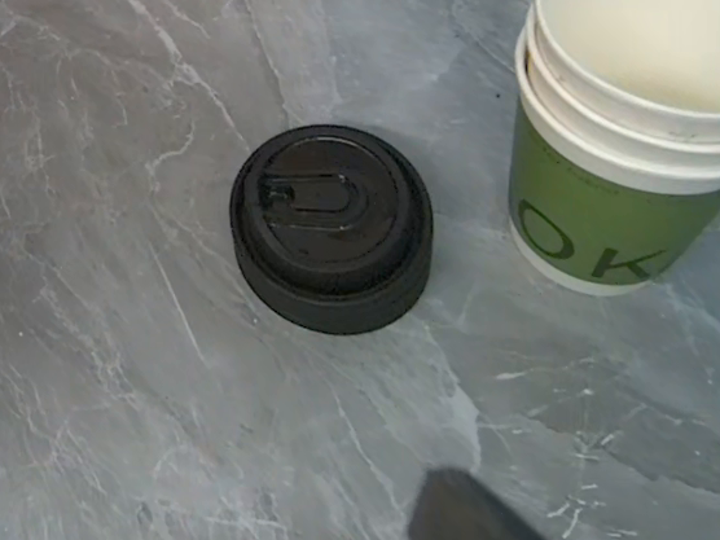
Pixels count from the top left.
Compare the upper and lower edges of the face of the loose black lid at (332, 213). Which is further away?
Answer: upper
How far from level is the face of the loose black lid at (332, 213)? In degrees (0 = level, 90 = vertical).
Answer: 4°
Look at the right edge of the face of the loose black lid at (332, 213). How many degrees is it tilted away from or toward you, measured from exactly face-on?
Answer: away by 1°
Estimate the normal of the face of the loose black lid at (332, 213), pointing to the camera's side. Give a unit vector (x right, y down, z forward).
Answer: x=0.04, y=-0.43, z=-0.90
